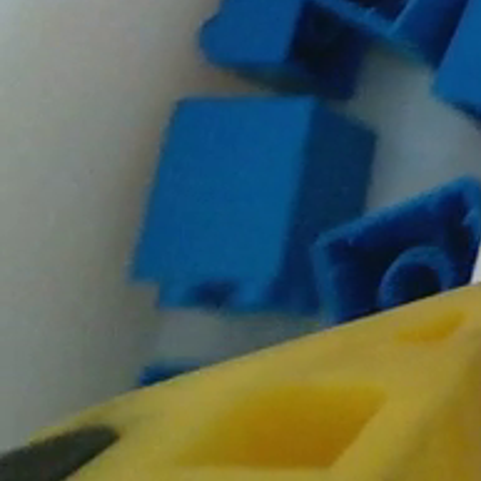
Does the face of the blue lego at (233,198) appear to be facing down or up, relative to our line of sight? up
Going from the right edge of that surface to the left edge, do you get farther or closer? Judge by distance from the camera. farther
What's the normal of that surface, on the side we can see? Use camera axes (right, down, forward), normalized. [-0.50, -0.16, -0.85]
